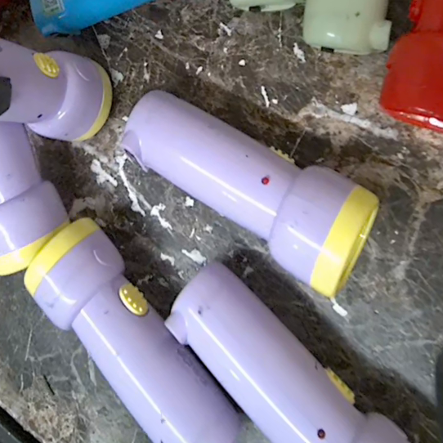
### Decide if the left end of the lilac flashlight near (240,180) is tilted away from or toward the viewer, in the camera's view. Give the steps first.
Ends: left (133,109); right (358,258)
Axis, right to left (right, down, forward): [-0.79, -0.51, 0.33]
Result: Away from the viewer

